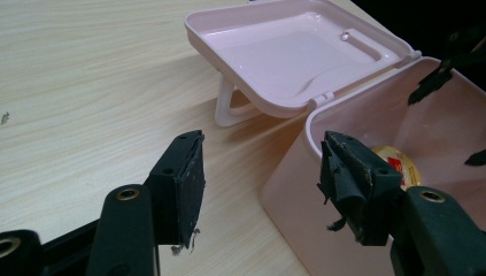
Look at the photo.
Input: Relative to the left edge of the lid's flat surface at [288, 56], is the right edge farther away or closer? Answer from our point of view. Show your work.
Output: Normal (right, down, forward): [0.16, -0.64, -0.75]
Result: Farther away
